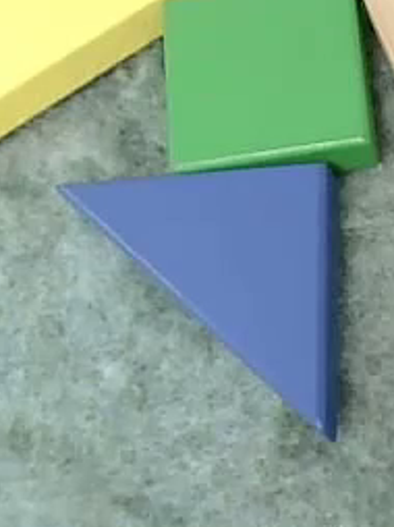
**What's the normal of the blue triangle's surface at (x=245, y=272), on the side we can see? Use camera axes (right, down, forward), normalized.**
[-0.39, -0.36, -0.85]

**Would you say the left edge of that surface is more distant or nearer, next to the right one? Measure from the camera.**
More distant.

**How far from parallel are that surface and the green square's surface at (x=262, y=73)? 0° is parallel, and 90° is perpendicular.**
2°.

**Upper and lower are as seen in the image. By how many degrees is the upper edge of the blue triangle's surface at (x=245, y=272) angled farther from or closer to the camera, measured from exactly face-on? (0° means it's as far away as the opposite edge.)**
Farther by 22°.

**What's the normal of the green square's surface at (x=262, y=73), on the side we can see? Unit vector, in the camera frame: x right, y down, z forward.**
[-0.39, -0.39, -0.83]

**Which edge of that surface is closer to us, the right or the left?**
Right.

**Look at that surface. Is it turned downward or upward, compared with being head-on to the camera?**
Up.

